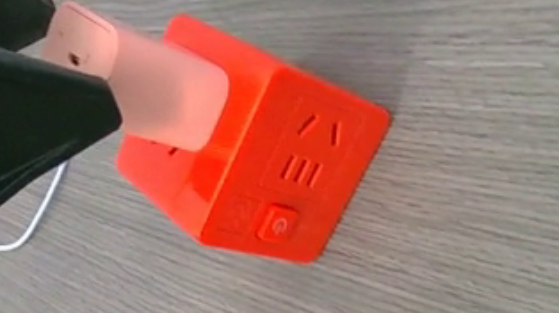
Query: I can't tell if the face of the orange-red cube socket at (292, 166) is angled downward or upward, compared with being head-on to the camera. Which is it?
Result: Down
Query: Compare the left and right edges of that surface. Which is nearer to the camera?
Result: Left
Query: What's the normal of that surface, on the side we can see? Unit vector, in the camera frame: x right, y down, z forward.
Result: (0.55, 0.39, -0.74)
